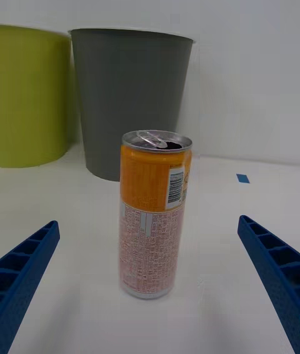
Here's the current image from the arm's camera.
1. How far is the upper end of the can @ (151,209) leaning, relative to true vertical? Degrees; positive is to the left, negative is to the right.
1
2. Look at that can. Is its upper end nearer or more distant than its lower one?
Nearer.
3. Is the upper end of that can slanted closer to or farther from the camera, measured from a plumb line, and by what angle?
1 degree closer.
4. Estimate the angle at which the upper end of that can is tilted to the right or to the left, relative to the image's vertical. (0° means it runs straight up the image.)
3 degrees right.
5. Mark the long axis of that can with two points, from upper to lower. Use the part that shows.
(155,130) and (146,298)
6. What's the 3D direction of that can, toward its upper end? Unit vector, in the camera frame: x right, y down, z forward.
x=0.05, y=-0.91, z=-0.42
